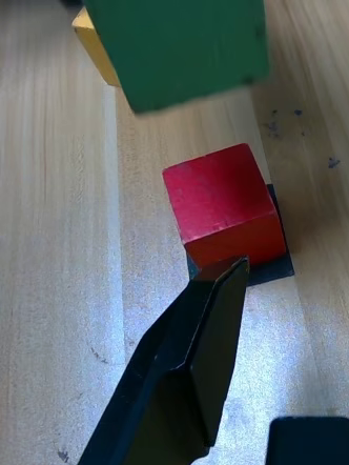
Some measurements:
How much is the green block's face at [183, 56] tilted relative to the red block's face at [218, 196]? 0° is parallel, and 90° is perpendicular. 79 deg.
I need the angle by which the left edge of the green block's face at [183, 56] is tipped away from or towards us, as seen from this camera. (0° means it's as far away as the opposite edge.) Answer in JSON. {"direction": "towards", "degrees": 6}
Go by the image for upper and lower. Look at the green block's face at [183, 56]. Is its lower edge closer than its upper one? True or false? False.
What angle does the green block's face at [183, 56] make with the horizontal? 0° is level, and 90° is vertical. 80 deg.
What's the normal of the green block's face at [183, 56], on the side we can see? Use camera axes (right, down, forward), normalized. (0.11, 0.71, -0.70)
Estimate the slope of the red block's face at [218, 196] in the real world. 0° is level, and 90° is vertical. 2 deg.
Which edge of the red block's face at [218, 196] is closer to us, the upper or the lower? The lower edge.
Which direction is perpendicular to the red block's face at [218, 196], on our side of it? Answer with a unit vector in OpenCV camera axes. (-0.30, -0.49, -0.82)
